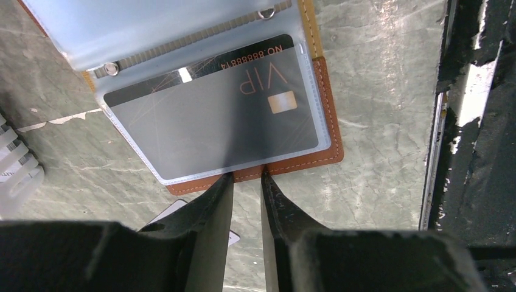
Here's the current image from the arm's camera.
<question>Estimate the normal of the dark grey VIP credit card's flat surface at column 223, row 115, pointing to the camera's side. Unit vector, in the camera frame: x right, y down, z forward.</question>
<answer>(-0.07, 0.59, -0.81)</answer>
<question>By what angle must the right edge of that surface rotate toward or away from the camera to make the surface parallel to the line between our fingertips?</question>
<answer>Turn it 4 degrees away from the camera</answer>
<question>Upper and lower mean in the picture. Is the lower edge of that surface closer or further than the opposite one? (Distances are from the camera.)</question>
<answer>Further</answer>
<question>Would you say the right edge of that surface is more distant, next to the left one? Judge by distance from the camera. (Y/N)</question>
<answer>N</answer>
